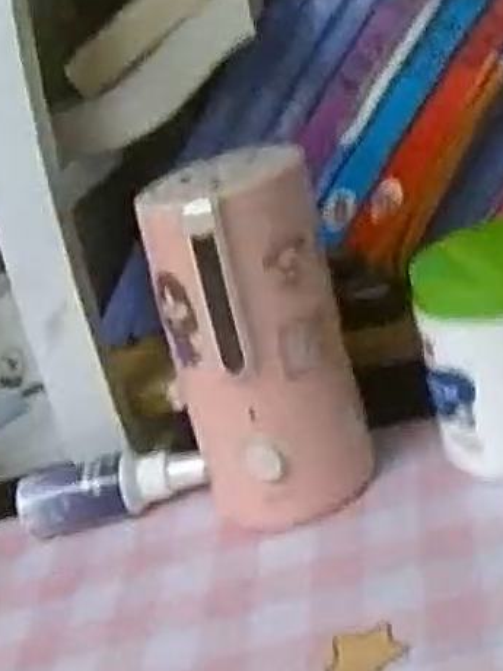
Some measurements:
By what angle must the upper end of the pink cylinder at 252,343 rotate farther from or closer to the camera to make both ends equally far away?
turn it farther from the camera by 20°
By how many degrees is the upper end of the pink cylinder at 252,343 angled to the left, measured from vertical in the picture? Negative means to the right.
13
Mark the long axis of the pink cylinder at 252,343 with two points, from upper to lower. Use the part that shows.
215,157 and 303,526
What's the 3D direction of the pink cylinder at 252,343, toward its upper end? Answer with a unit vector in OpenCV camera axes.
(-0.25, -0.91, -0.33)
